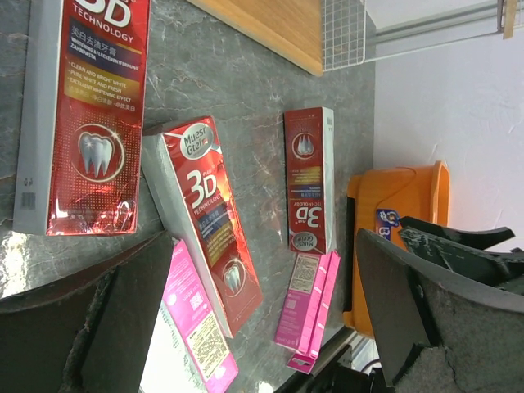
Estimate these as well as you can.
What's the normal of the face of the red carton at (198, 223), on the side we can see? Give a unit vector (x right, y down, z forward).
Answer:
(0.84, 0.00, -0.54)
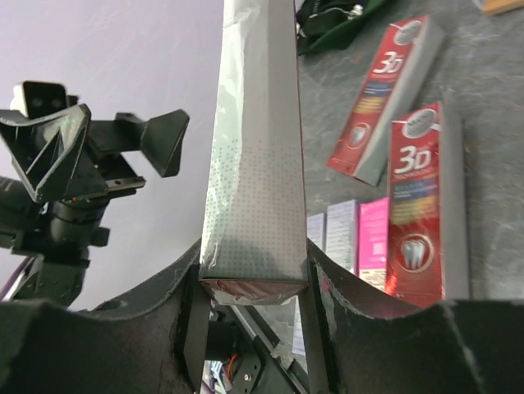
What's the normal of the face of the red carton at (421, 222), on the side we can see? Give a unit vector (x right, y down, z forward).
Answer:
(-0.82, -0.30, -0.49)
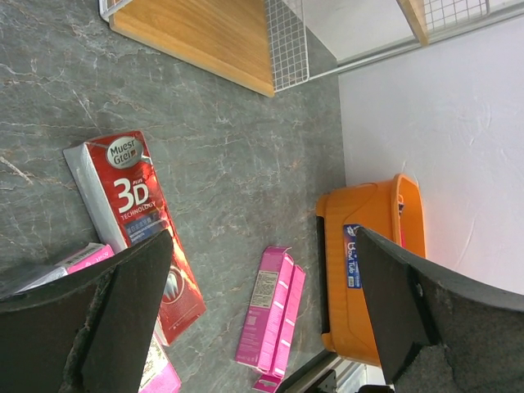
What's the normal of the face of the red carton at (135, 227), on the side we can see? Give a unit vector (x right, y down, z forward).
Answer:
(0.82, -0.12, -0.56)
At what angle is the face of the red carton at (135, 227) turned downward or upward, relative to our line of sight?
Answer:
upward by 4 deg
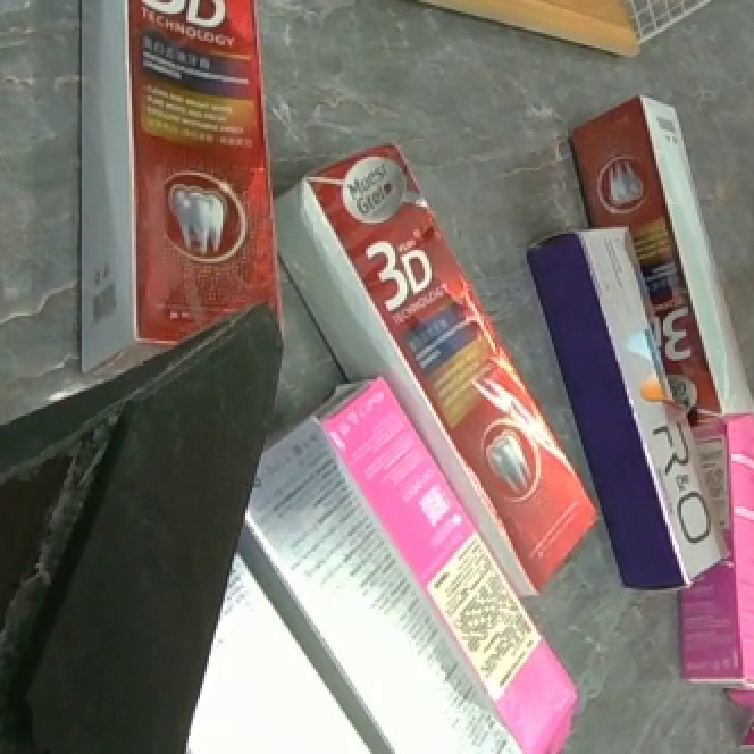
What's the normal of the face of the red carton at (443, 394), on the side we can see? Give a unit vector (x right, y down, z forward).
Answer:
(0.62, -0.26, -0.74)
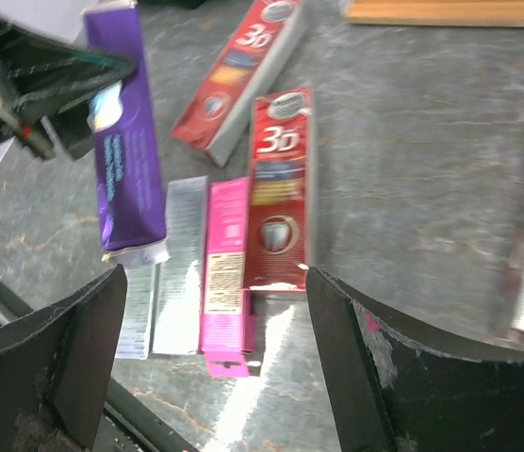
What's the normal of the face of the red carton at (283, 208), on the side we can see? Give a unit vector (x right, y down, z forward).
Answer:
(-0.29, -0.35, -0.89)
